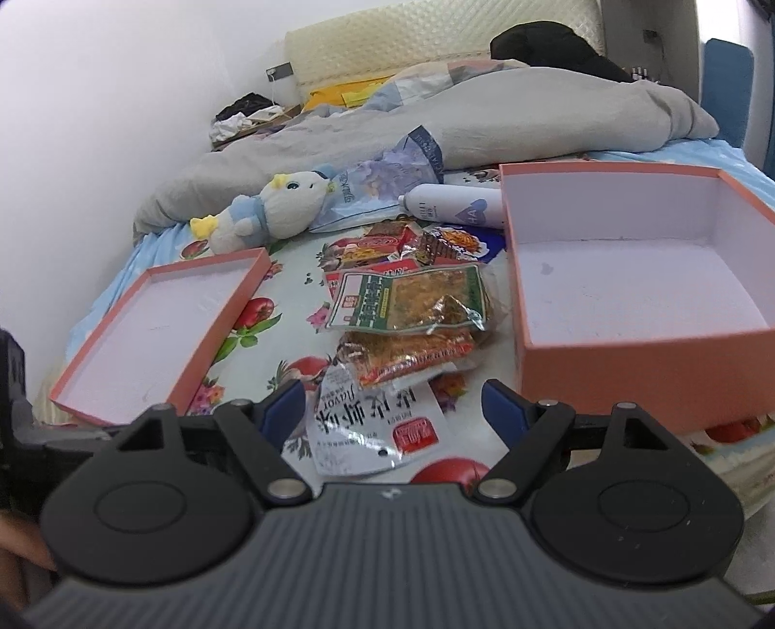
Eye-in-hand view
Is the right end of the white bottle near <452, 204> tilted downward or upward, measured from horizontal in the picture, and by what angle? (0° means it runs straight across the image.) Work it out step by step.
Ends: right <505, 210>; left <398, 200>
Result: 6° downward

